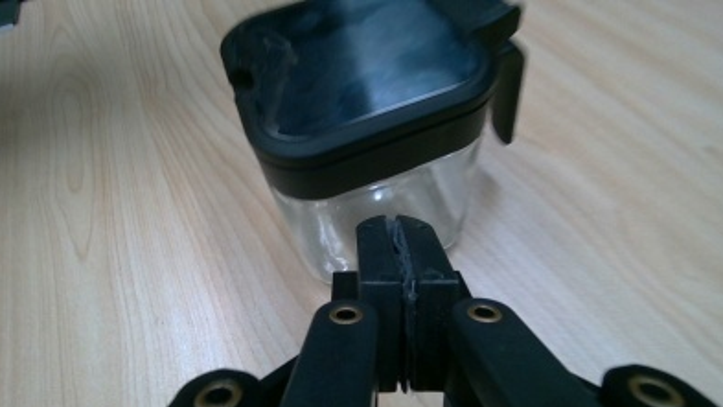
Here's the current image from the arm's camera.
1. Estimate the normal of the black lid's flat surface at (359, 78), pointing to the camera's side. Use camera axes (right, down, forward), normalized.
x=-0.08, y=-0.58, z=-0.81
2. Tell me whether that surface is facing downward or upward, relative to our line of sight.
Upward
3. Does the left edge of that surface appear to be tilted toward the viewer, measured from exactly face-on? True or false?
False
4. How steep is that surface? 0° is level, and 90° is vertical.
1 degree
